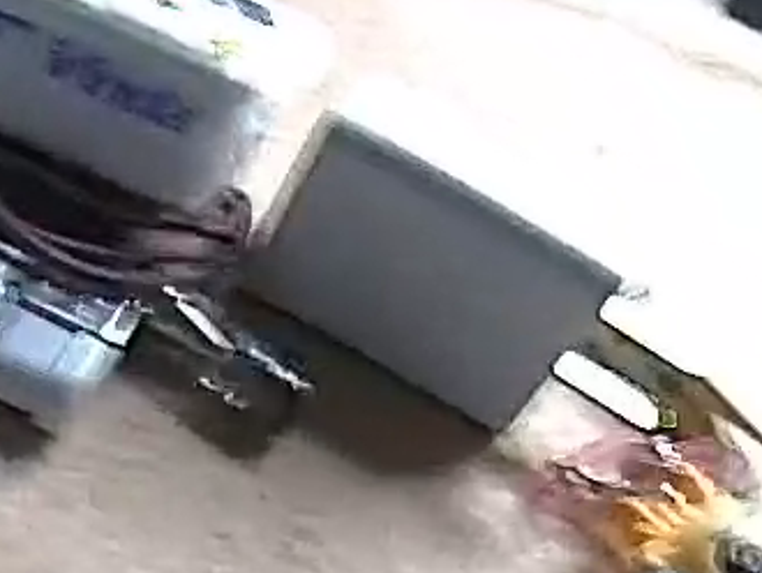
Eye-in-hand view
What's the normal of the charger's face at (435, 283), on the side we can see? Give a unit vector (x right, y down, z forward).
x=-0.24, y=0.44, z=-0.87
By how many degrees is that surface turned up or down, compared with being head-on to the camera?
down by 26°
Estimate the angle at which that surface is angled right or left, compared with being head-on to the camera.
left by 14°
